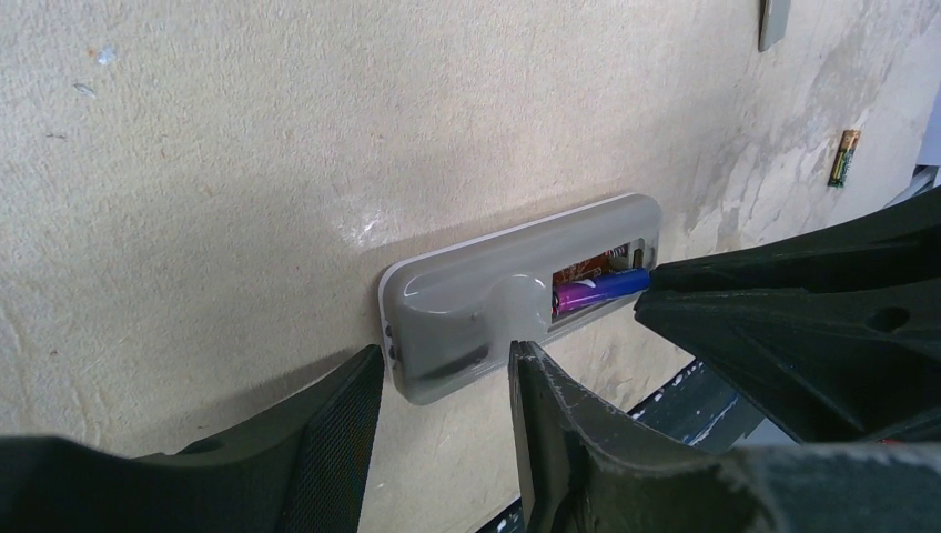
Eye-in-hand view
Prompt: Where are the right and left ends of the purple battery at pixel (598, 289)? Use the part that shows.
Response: (650, 277) and (550, 301)

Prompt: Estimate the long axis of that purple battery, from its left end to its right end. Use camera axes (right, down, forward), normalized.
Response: (0.91, -0.17, 0.37)

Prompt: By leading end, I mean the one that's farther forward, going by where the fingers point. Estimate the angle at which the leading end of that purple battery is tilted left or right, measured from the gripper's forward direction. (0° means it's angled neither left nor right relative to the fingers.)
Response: right by 67°

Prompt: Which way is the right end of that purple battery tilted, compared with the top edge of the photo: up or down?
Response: up

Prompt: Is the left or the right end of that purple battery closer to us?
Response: the left end

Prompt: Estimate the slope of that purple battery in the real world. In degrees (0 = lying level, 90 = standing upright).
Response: 12°

